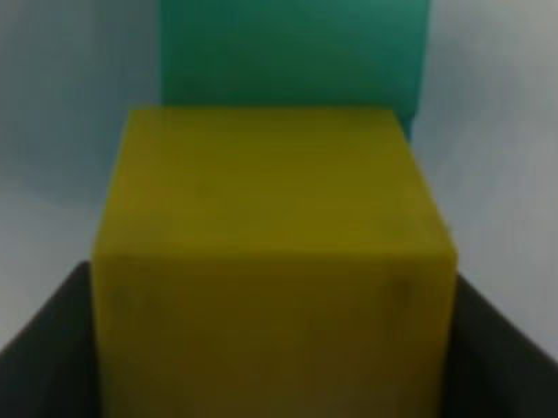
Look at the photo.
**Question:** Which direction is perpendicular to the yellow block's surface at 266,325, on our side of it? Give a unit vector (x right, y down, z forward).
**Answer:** (0.10, 0.45, -0.89)

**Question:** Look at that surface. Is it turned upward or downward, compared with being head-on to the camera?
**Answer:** Down

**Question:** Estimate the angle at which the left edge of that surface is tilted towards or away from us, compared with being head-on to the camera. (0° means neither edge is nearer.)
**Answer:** 6 degrees towards

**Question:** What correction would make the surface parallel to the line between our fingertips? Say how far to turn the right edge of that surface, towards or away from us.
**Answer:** Turn it 3 degrees towards us

